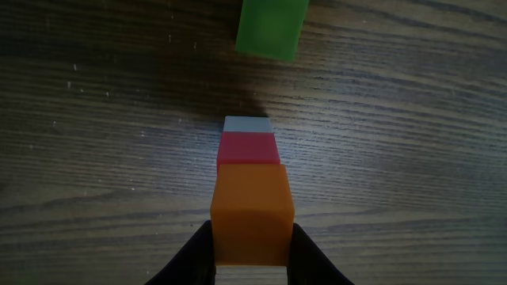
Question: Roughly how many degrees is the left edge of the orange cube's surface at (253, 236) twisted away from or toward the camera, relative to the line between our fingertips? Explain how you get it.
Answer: Normal (right, down, forward): [0.00, 0.34, -0.94]
Line between the fingertips: [1.00, 0.01, -0.04]
Result: toward by 3°

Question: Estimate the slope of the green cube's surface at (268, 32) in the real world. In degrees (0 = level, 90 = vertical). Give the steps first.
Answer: Normal (right, down, forward): [-0.08, 0.42, -0.91]
Up: [0.04, 0.44, -0.90]
Result: 7°

